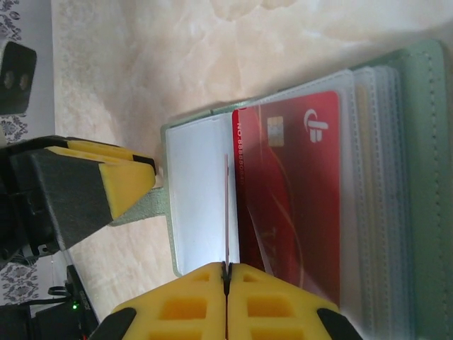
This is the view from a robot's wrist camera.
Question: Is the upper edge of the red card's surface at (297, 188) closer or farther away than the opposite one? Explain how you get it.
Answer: Normal (right, down, forward): (-0.78, 0.08, -0.62)
Result: Closer

